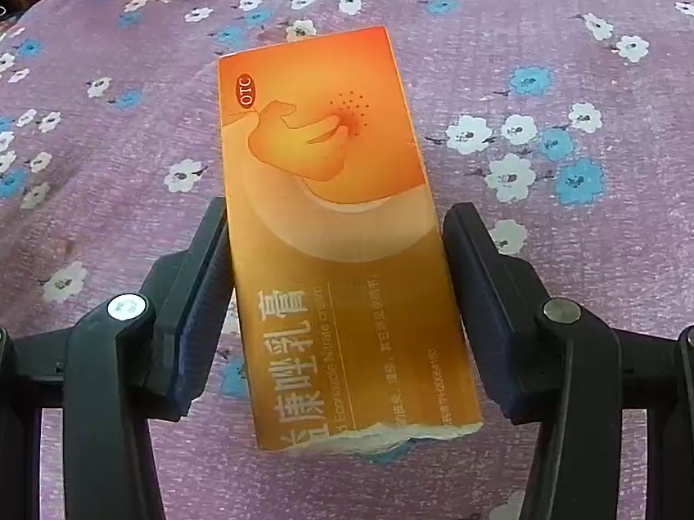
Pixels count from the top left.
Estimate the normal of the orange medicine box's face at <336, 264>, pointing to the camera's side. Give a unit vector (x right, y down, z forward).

[-0.02, -0.24, -0.97]

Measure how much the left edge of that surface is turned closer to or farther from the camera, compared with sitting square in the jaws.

Farther from the camera by 2 degrees

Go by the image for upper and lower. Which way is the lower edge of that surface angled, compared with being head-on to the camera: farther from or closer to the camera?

Closer to the camera

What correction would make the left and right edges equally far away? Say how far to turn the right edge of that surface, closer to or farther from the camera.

Turn it farther from the camera by 2 degrees

